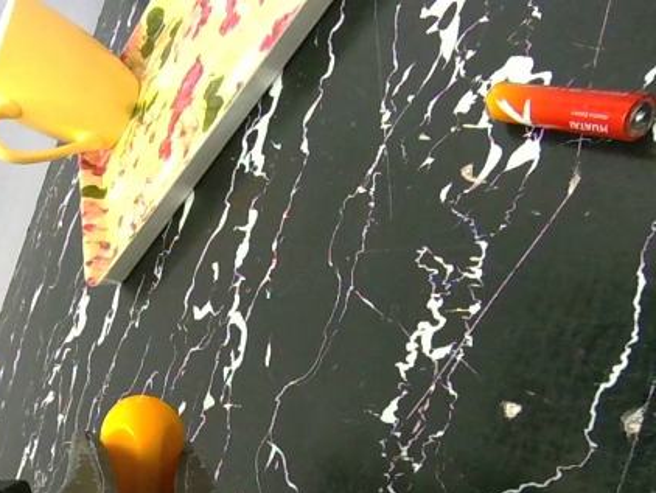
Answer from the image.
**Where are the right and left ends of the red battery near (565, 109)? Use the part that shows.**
(655, 119) and (485, 100)

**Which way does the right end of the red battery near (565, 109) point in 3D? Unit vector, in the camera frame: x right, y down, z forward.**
x=0.55, y=0.30, z=-0.78

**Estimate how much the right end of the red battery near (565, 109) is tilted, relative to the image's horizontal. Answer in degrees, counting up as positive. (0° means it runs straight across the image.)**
-6

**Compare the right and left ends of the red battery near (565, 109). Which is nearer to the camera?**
the right end

